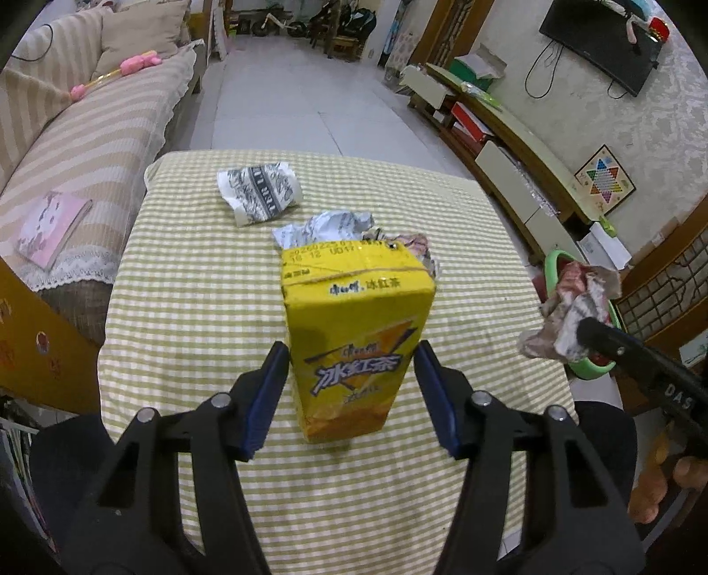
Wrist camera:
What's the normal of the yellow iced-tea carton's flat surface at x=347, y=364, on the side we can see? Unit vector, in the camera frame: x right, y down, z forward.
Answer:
x=0.21, y=0.62, z=-0.76
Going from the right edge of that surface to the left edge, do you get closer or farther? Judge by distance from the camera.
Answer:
closer
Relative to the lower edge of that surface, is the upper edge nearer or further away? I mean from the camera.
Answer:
nearer
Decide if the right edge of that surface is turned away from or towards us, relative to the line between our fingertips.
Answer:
away
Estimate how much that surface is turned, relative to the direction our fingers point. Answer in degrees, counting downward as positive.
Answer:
22
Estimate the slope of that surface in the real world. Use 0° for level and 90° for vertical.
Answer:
67°
